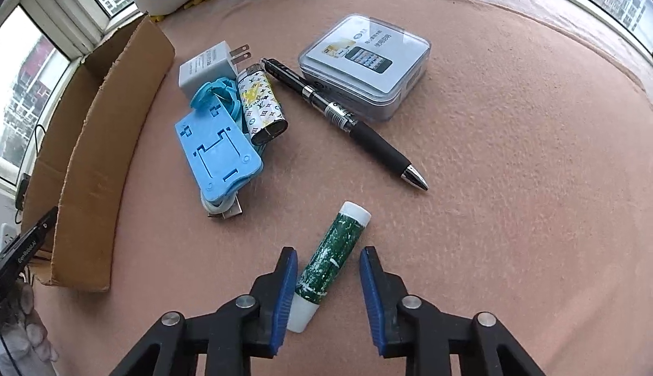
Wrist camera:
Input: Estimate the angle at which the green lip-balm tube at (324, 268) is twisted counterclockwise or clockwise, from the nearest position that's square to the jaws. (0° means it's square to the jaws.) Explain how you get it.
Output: Ends: upper (358, 205); lower (288, 329)
Axis, lower to upper (right, down, forward): [0.48, -0.85, 0.21]
Fingers: [0.00, -0.25, 0.97]
Result: CW by 32 deg.
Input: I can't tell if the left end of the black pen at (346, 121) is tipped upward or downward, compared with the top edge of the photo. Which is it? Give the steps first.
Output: Ends: left (262, 58); right (426, 190)
Result: Up.
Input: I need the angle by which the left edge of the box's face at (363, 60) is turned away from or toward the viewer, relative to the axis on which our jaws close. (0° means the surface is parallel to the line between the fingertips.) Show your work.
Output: Normal (right, down, forward): [-0.16, -0.30, -0.94]
Line between the fingertips: [1.00, 0.00, 0.00]
Result: Away by 9 deg.
